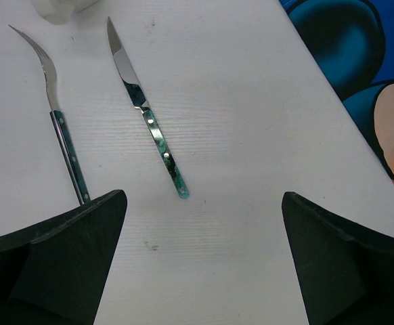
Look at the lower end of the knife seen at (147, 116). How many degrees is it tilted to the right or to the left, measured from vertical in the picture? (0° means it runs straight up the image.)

25° to the right

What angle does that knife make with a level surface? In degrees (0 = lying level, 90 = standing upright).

2°

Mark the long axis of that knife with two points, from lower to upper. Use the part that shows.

(186, 198) and (102, 19)

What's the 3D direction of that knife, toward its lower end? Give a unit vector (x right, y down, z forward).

[0.43, 0.90, 0.00]

